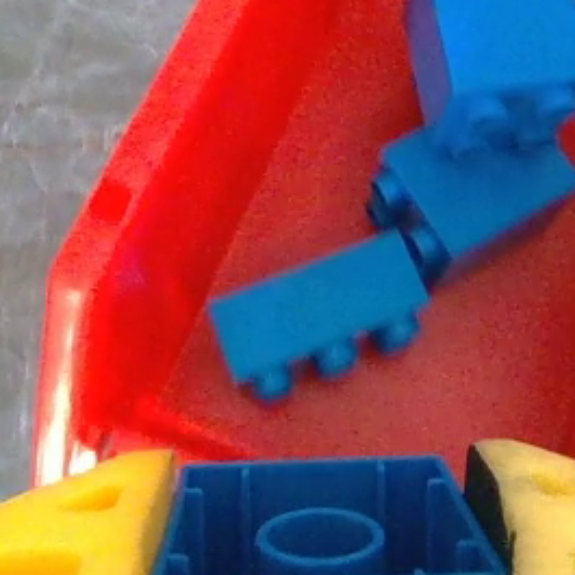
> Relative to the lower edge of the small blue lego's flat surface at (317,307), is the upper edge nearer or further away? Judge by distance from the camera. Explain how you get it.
Normal (right, down, forward): [-0.04, -0.21, -0.98]
Result: Further away
